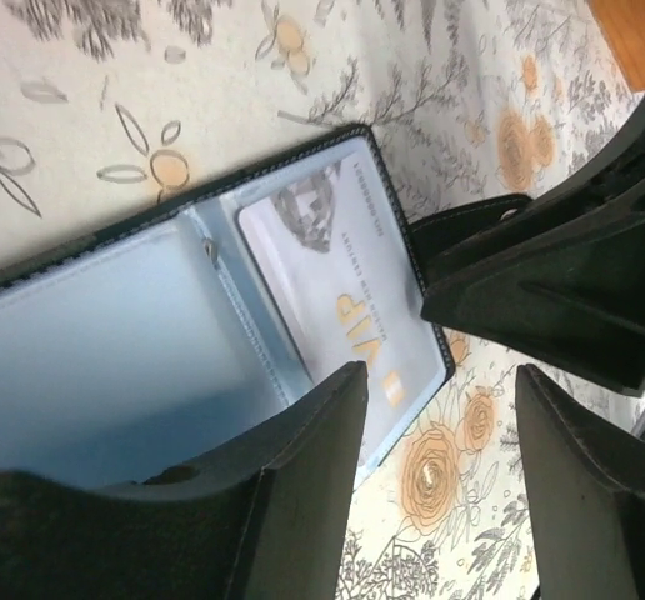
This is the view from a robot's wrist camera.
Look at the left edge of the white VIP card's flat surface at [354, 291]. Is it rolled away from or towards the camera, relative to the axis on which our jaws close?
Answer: Towards the camera.
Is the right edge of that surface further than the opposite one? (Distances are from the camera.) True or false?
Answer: True.
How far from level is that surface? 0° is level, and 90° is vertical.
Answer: 1 degree.
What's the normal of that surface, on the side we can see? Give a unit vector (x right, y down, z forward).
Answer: [0.68, -0.03, -0.74]
